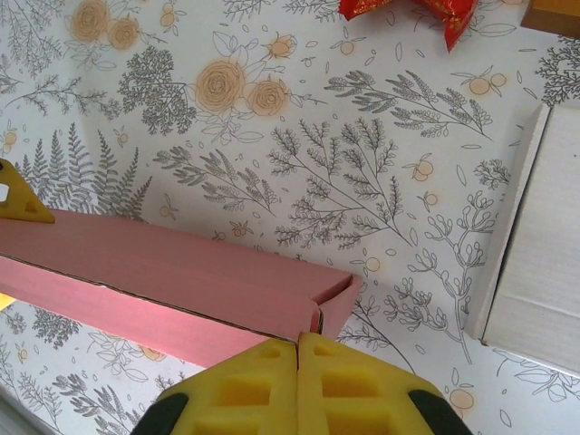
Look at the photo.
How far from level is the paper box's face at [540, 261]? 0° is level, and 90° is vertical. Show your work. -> Normal (right, down, forward): [-0.28, -0.06, -0.96]
Up: [-0.27, -0.07, -0.96]
Result: 1°.
